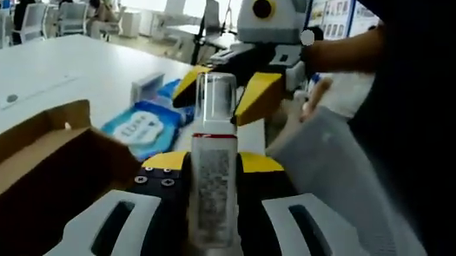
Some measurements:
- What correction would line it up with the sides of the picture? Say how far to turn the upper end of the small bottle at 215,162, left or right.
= Turn it left by 1 degree.
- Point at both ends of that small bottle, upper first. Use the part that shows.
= 216,73 and 213,248
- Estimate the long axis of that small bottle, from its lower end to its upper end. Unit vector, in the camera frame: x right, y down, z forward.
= x=-0.01, y=-0.98, z=0.18
